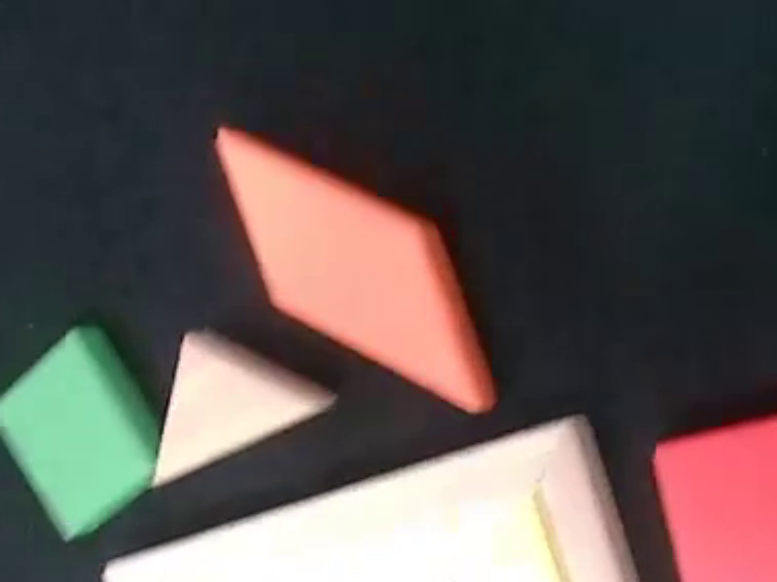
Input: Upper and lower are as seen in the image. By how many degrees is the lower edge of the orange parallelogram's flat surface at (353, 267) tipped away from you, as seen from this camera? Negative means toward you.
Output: 2
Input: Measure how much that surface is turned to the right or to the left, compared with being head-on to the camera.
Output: Left by 31 degrees
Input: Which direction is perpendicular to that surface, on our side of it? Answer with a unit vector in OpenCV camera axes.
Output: x=-0.49, y=0.04, z=-0.87
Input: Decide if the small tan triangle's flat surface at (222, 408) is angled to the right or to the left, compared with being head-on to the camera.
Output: Left
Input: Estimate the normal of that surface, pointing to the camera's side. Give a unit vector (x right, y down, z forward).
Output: x=-0.48, y=0.03, z=-0.88
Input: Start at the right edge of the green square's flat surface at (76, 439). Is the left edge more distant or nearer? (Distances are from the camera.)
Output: More distant
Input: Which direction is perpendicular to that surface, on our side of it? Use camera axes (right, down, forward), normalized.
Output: x=-0.47, y=0.06, z=-0.88
